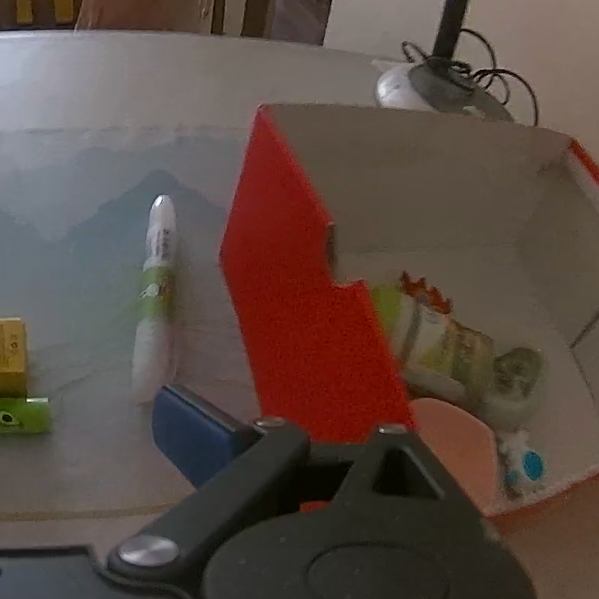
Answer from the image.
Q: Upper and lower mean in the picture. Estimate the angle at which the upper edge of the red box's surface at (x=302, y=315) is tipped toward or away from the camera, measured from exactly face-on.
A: toward by 6°
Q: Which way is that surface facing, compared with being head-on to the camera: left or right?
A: left
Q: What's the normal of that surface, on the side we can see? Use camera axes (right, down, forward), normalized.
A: (-0.89, 0.04, -0.45)
